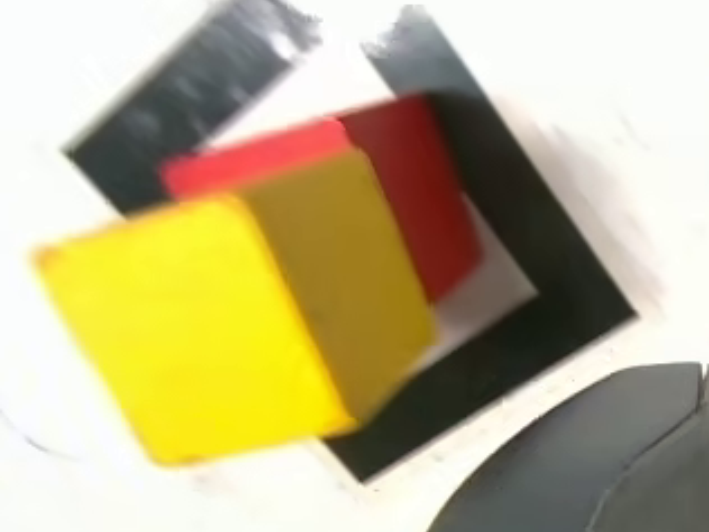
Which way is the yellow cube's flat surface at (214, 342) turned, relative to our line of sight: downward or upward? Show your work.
Normal (right, down, forward): [-0.42, 0.30, -0.85]
Result: downward
